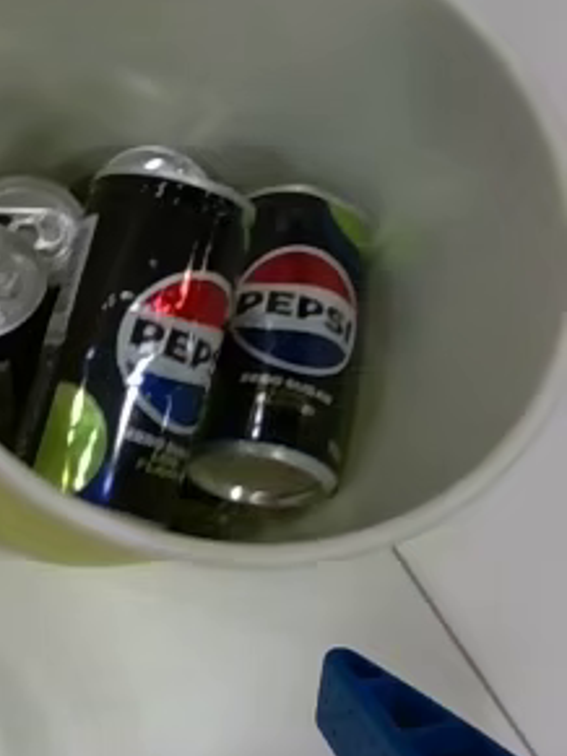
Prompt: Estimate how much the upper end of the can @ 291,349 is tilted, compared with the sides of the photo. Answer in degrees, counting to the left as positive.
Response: -10

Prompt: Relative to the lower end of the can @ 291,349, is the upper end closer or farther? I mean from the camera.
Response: farther

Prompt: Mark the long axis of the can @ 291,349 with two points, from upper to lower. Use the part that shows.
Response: 318,186 and 264,508

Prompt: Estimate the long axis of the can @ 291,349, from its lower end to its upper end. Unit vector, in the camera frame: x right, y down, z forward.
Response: x=0.14, y=-0.89, z=0.44

